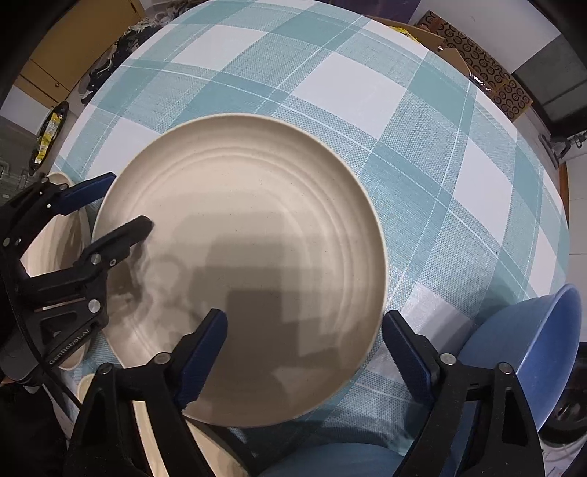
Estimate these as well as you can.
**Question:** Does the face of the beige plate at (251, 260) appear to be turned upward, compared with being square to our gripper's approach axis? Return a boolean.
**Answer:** true

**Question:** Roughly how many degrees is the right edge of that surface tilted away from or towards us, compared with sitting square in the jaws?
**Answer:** away by 3 degrees

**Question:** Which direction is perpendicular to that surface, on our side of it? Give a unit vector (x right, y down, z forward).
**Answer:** (0.01, -0.09, -1.00)

